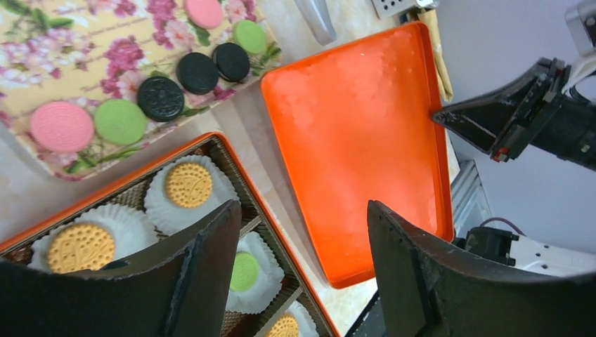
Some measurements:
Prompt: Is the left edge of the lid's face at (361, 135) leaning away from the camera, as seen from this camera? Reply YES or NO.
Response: NO

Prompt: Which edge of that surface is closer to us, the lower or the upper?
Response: upper

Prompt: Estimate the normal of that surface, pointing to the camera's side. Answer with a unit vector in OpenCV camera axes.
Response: (0.20, 0.33, -0.92)

